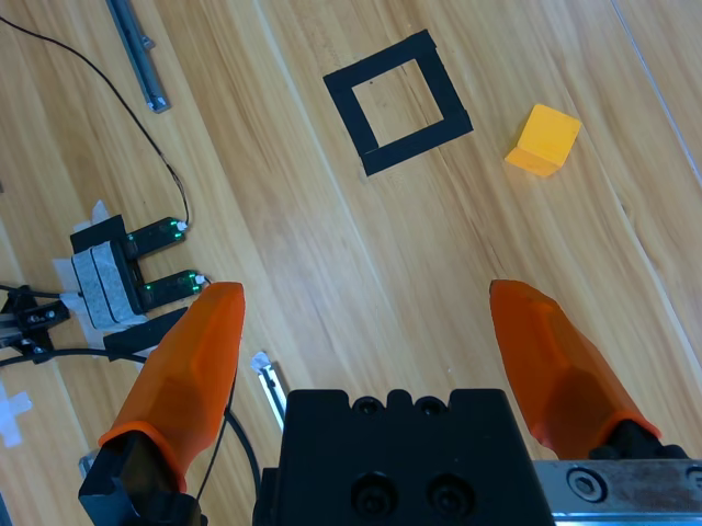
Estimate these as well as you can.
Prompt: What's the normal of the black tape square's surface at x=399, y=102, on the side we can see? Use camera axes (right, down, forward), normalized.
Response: [-0.09, -0.04, -1.00]

